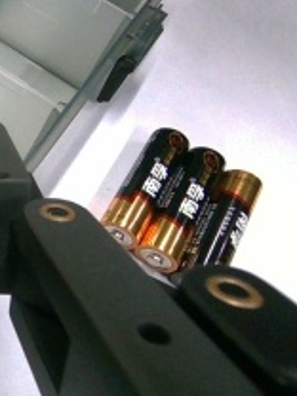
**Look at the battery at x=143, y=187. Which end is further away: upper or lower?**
the upper end

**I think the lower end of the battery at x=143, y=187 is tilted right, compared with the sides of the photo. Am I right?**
no

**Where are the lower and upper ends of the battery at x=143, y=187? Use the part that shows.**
x=113, y=242 and x=175, y=130

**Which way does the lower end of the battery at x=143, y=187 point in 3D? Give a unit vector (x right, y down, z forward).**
(-0.37, 0.76, -0.54)

